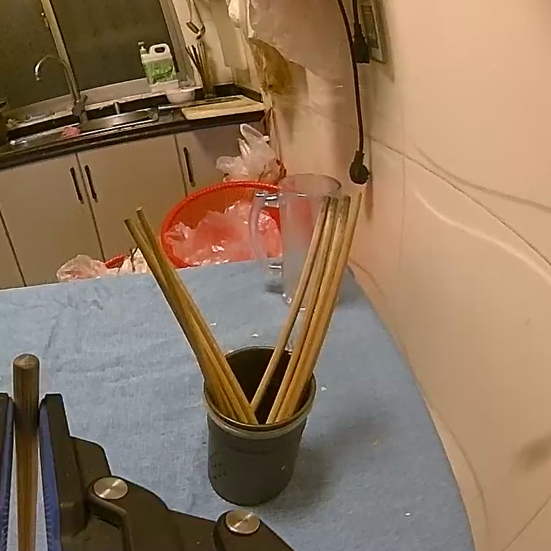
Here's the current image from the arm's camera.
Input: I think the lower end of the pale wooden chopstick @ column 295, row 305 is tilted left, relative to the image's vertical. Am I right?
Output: Yes
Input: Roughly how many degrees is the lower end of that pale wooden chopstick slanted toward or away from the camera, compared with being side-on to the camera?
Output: Away by 4°
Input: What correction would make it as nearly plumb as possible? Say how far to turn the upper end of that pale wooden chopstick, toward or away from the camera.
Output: Turn it toward the camera by 29°
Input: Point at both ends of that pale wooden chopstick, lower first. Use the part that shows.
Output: column 251, row 412 and column 327, row 195
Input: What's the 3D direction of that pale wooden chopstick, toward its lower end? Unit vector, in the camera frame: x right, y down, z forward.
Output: (-0.33, 0.94, 0.02)
